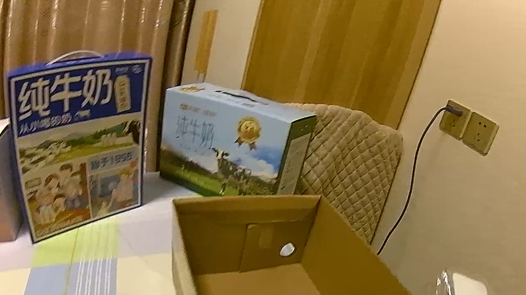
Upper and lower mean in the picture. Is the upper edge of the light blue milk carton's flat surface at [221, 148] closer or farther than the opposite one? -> closer
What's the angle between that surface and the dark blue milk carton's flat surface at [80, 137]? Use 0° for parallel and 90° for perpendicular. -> 72°
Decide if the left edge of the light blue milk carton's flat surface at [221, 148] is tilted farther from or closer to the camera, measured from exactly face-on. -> farther from the camera
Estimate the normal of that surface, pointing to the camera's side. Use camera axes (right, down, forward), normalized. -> (-0.46, 0.18, -0.87)
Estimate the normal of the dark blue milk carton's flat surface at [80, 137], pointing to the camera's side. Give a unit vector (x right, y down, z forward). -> (0.68, 0.37, -0.63)
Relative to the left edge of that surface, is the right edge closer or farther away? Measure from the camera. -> farther away
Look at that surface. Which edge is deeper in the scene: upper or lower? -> the lower edge
